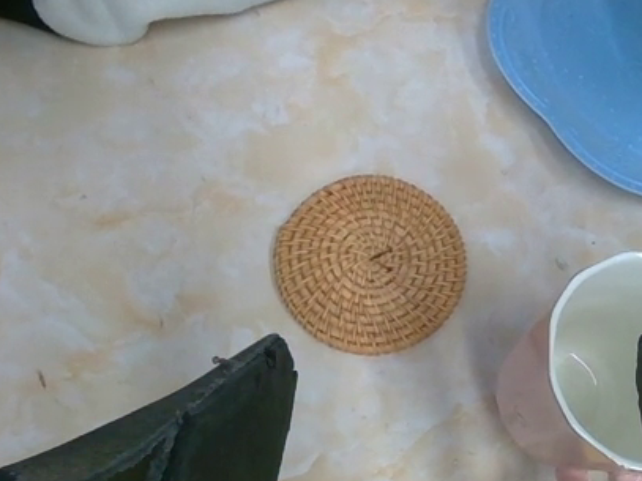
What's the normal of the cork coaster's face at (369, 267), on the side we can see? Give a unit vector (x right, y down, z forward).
[0.02, -0.35, -0.93]
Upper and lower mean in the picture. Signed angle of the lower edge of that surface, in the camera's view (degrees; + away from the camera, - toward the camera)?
-19
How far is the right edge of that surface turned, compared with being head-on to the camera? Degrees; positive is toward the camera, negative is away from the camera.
-5
